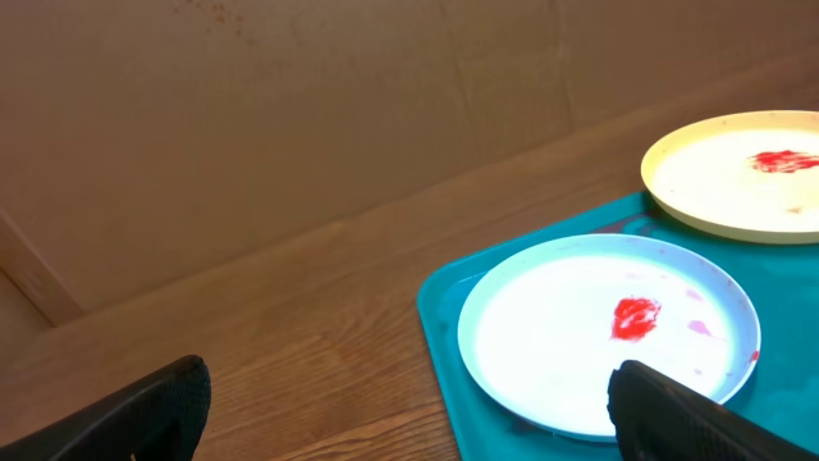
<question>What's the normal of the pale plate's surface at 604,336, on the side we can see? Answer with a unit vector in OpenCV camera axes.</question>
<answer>x=-0.32, y=-0.82, z=-0.47</answer>
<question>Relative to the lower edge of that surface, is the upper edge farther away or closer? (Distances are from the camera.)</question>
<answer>farther away</answer>
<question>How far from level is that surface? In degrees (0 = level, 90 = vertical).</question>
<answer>1 degree</answer>
